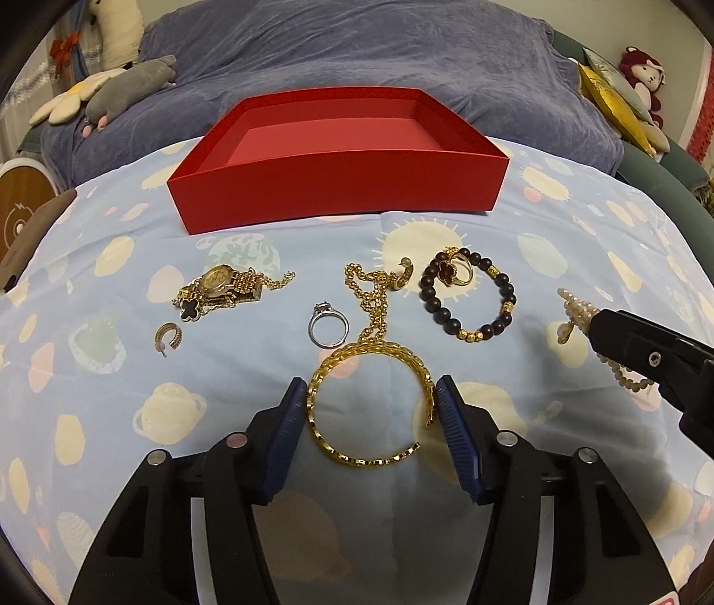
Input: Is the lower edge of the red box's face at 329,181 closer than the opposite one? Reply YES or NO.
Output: NO
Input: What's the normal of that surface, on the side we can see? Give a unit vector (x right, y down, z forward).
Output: x=0.11, y=0.79, z=-0.60
